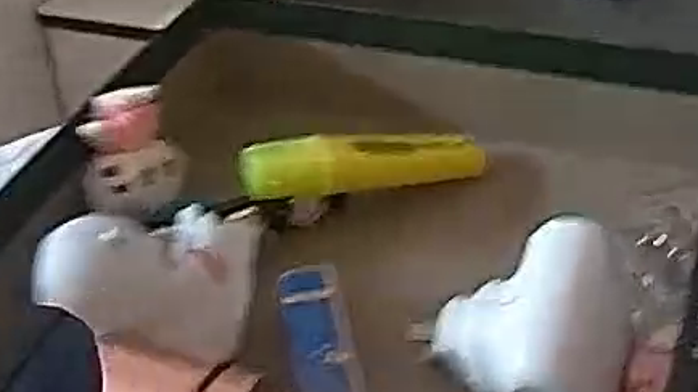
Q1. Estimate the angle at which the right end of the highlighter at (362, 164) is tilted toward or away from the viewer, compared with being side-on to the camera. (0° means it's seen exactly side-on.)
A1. Away by 26 deg

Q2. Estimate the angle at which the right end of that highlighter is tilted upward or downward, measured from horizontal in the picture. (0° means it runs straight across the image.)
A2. Up by 5 deg

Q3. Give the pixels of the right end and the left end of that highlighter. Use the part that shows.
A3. (485, 152) and (238, 174)

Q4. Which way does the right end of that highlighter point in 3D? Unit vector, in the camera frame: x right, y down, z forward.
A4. [0.90, -0.10, 0.42]

